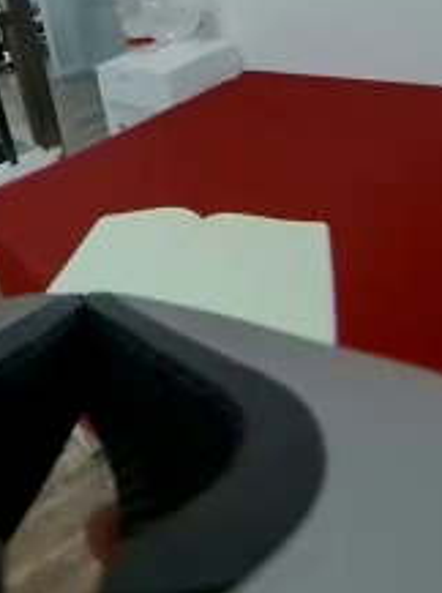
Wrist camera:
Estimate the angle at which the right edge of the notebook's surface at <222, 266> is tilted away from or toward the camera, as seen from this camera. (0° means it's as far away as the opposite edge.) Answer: 5° toward the camera
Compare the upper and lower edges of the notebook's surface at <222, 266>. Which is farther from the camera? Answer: the upper edge
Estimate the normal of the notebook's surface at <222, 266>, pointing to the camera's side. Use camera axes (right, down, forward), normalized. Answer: (-0.06, -0.70, -0.71)
